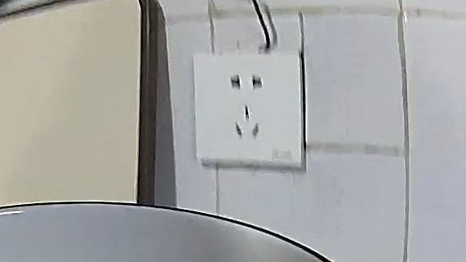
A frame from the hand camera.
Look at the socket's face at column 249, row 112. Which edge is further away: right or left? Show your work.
Normal (right, down, forward): x=-0.33, y=-0.07, z=-0.94
Result: Left
